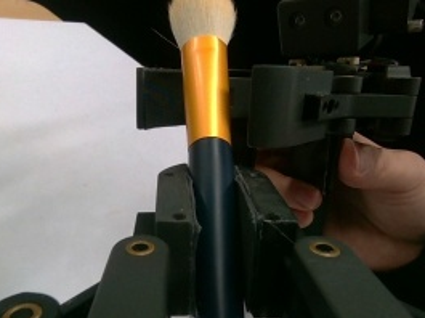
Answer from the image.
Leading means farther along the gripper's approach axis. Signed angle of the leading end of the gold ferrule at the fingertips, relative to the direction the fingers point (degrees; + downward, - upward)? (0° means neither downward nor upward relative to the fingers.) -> -56
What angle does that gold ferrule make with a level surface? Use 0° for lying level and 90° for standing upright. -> 30 deg.
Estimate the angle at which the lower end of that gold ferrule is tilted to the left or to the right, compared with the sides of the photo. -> Right by 5 deg.
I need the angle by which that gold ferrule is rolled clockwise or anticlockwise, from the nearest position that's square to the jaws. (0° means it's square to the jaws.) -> Anticlockwise by 3 deg.
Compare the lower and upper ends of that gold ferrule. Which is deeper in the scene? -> Upper.
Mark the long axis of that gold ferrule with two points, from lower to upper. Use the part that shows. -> x=211, y=145 and x=202, y=36
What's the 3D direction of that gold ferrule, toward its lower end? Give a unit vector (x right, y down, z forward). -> (0.08, 0.93, -0.36)
